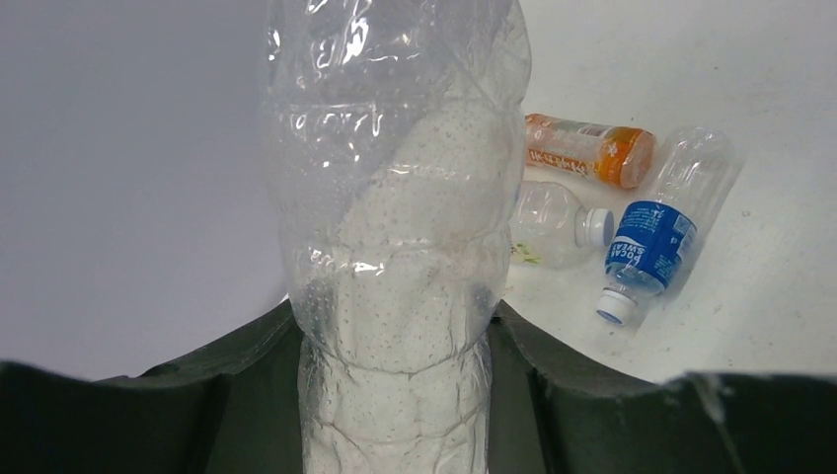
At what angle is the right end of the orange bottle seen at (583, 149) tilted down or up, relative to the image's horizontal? down by 13 degrees
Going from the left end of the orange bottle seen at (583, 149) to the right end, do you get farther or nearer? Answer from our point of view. nearer
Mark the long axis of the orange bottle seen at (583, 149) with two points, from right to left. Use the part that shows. (651, 165) and (521, 134)
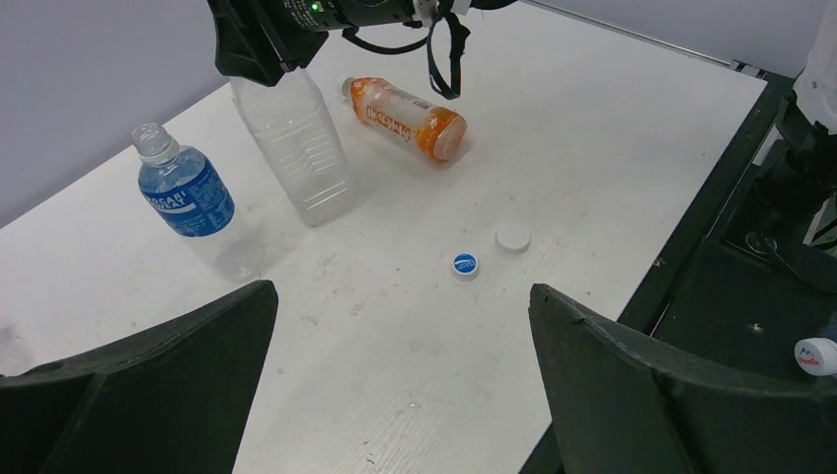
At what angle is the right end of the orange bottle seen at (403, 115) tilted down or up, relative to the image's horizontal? down by 28 degrees
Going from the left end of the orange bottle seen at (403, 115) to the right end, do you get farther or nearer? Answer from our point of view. nearer
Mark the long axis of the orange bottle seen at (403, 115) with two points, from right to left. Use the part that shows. (460, 145) and (342, 83)
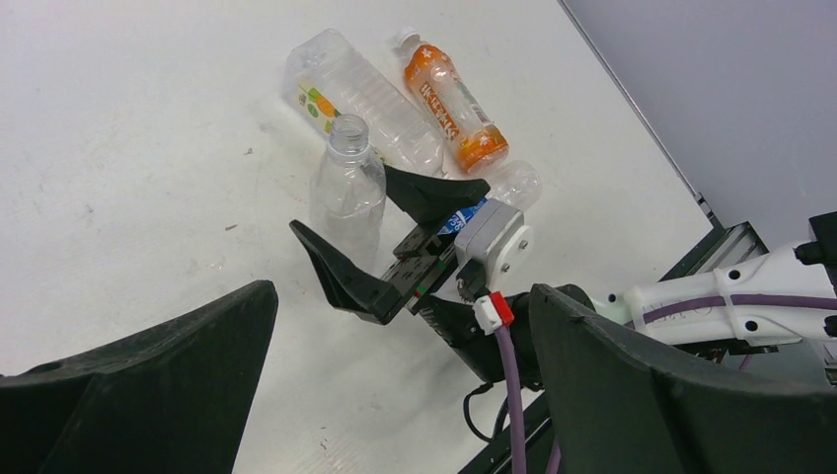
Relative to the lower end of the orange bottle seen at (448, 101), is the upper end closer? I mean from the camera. no
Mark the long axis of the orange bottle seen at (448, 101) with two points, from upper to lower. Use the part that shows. (402, 31) and (491, 167)
